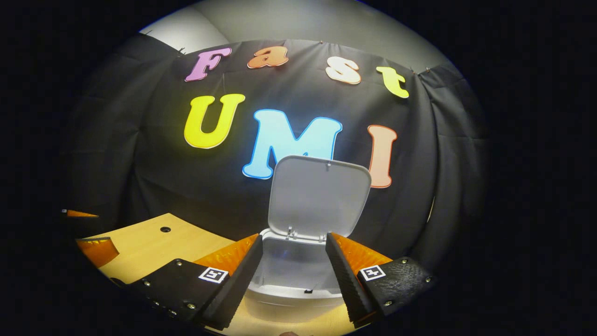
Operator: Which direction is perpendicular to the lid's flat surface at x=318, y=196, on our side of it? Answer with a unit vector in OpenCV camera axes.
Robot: x=0.00, y=0.23, z=-0.97
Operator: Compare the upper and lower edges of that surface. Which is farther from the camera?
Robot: lower
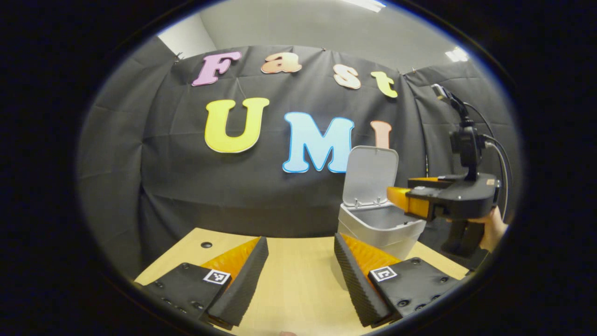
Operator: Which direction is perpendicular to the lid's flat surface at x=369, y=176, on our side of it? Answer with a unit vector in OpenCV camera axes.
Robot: x=0.14, y=0.13, z=-0.98
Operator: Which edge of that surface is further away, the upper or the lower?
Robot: lower
